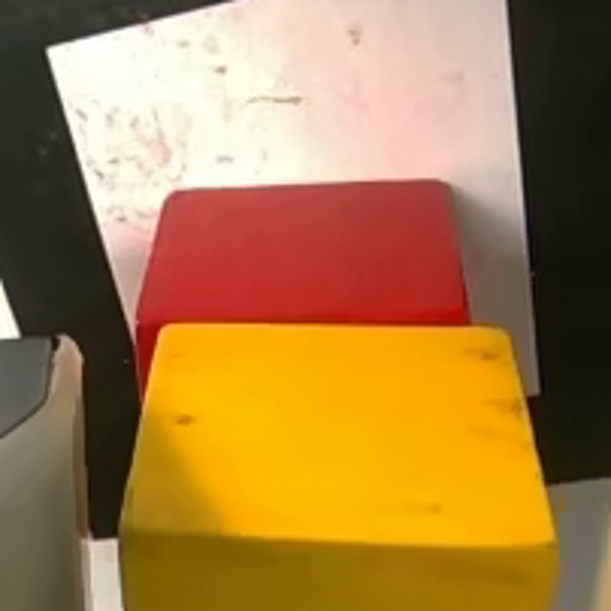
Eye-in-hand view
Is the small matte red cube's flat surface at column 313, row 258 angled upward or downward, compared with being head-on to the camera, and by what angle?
Up by 62 deg
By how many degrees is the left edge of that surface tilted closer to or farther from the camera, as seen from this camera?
Farther by 1 deg
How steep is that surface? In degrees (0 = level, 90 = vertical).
89 deg
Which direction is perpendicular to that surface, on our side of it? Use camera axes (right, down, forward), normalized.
[-0.01, -0.87, -0.50]
